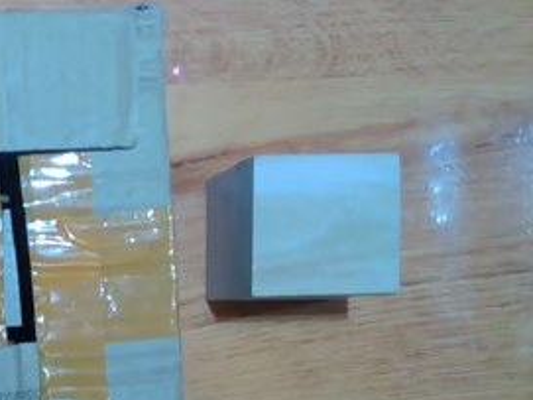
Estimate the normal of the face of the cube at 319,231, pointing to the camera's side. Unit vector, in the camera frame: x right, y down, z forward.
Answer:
[0.39, -0.12, -0.92]
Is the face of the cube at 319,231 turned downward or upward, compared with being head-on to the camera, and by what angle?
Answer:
up by 5 degrees
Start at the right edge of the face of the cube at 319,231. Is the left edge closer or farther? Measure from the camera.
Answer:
closer
